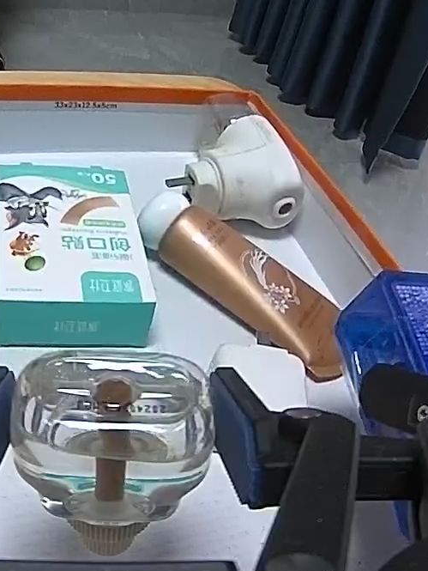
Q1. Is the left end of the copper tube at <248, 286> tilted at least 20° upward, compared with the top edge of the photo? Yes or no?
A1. yes

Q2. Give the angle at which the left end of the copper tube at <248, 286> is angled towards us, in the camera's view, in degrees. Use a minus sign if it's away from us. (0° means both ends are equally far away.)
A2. -5

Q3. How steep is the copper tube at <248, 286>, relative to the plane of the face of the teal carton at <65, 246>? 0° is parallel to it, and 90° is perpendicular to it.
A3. 9°

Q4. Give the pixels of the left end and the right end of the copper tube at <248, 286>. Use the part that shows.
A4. <146, 204> and <348, 367>

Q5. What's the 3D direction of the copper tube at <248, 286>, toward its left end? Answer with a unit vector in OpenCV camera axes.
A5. (-0.77, -0.62, 0.12)

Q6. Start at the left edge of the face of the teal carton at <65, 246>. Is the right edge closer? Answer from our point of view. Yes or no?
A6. no

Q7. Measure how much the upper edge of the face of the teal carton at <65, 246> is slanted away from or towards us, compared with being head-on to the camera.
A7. away by 48°

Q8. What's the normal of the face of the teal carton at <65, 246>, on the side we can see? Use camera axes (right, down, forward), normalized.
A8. (0.25, -0.70, -0.66)

